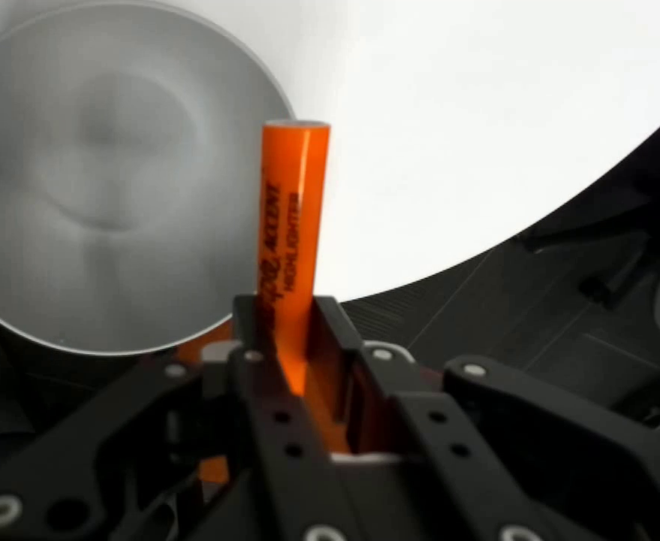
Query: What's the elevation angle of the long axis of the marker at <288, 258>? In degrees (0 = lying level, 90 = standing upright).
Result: 13 degrees
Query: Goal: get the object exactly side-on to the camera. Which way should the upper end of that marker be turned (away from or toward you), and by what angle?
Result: Turn it 21 degrees away from me
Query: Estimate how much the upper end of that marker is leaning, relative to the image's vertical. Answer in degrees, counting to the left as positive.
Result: -2
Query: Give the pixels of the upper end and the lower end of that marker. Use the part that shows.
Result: <294, 120> and <283, 393>
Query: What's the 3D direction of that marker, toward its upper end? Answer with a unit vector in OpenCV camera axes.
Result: (0.06, -0.93, -0.36)
